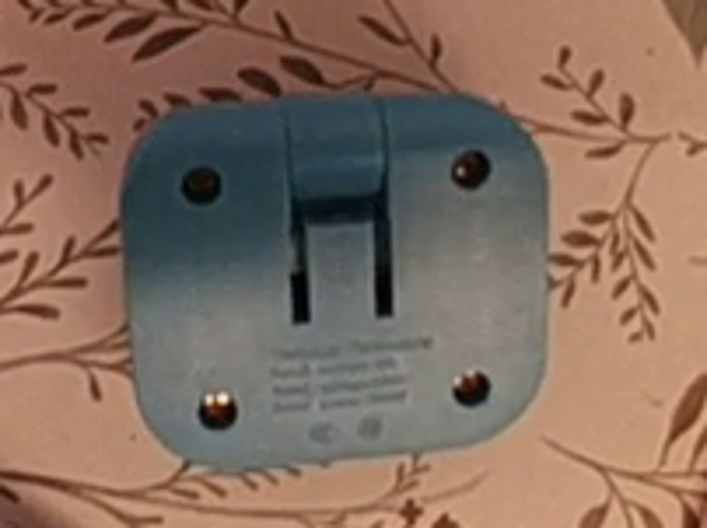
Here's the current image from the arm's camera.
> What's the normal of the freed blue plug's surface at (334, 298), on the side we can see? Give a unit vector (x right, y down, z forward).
[0.16, 0.29, -0.94]
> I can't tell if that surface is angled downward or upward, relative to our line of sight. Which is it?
Down.
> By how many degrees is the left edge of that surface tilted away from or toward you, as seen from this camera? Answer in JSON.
{"direction": "toward", "degrees": 9}
